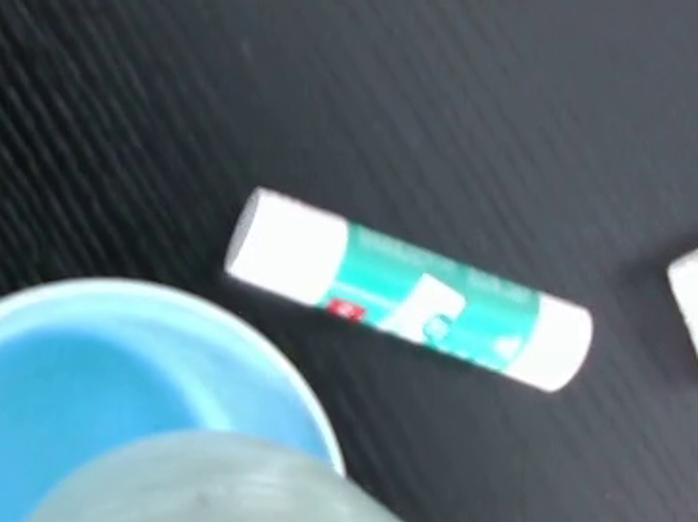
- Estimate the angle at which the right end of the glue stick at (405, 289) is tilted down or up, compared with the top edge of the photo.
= Down by 22°.
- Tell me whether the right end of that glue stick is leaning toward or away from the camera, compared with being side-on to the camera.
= Away from the camera.
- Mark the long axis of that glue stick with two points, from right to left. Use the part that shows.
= (583, 361) and (239, 221)
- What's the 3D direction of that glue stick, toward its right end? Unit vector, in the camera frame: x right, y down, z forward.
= (0.87, 0.38, 0.31)
